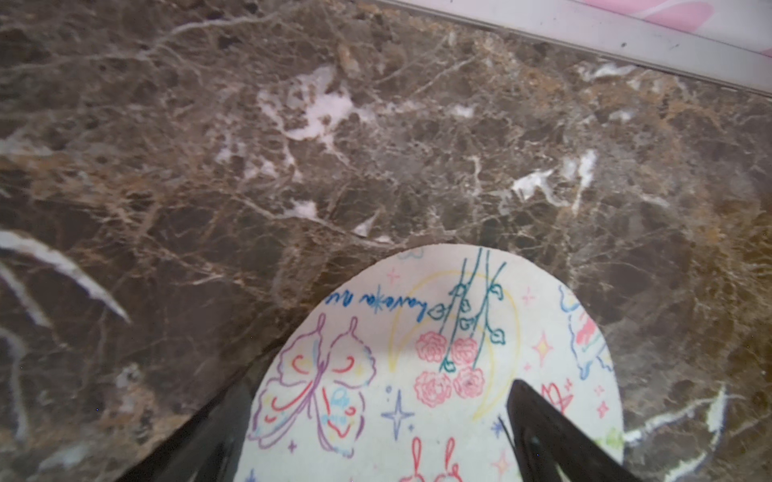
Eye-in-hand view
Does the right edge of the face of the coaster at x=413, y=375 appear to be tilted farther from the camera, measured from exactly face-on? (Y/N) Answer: Y
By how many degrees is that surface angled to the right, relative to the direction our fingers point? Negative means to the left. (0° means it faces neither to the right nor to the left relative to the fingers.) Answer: 12
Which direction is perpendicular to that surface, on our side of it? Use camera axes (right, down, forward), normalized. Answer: [0.22, 0.04, -0.98]
